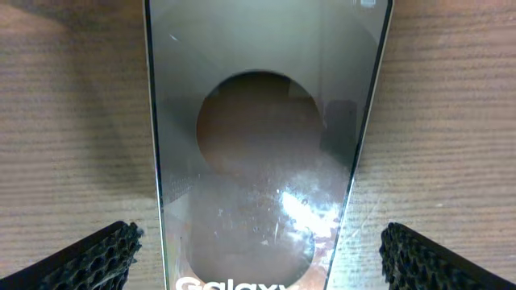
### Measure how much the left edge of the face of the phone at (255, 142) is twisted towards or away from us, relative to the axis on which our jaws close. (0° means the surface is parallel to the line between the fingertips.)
3° towards

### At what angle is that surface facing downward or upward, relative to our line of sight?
18° down

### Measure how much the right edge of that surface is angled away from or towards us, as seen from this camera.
2° away

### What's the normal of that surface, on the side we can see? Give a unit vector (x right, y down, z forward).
(0.04, 0.31, -0.95)

